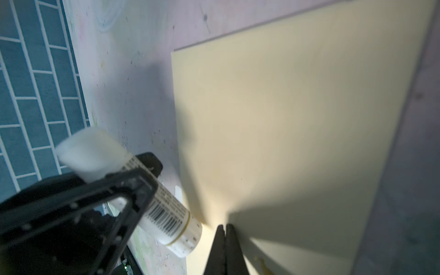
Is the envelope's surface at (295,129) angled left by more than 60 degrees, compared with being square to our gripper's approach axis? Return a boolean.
false
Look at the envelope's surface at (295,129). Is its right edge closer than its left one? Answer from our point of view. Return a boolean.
true
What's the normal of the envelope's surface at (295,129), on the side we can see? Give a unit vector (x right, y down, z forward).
(-0.69, 0.17, -0.70)
